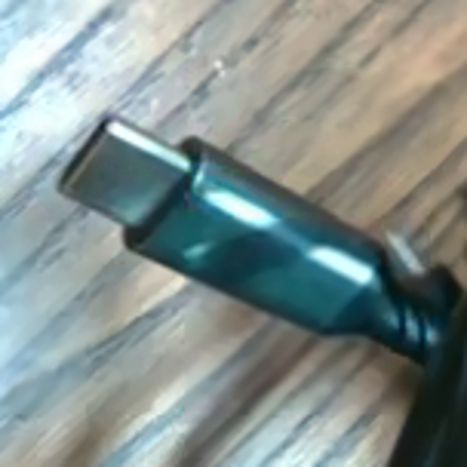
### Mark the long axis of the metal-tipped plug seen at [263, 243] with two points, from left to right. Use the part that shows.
[77, 147] and [438, 334]

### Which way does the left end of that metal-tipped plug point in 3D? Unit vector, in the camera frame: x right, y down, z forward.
[-0.86, -0.43, -0.28]

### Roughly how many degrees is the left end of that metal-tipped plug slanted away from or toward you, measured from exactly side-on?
19 degrees toward me

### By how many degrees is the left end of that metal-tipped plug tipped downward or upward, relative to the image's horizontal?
27 degrees upward

